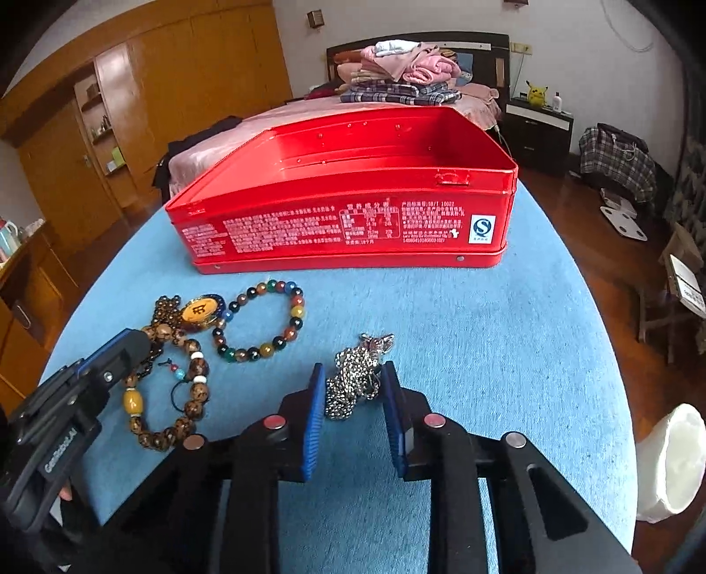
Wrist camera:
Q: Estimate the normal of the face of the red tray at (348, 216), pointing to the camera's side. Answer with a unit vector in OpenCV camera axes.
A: (-0.14, 0.71, -0.69)
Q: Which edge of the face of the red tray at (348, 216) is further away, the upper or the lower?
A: the lower edge
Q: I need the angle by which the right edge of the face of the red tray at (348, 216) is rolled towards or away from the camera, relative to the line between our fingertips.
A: 8° towards the camera
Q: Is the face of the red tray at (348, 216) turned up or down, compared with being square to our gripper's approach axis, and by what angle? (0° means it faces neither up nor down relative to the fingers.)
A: 34° down
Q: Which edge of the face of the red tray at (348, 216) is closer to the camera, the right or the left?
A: the right edge
